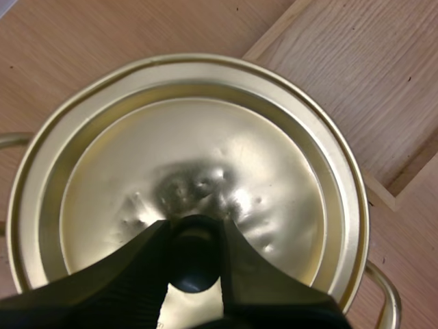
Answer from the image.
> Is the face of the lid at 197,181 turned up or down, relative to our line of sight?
down
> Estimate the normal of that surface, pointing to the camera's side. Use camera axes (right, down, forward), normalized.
[0.03, 0.08, -1.00]
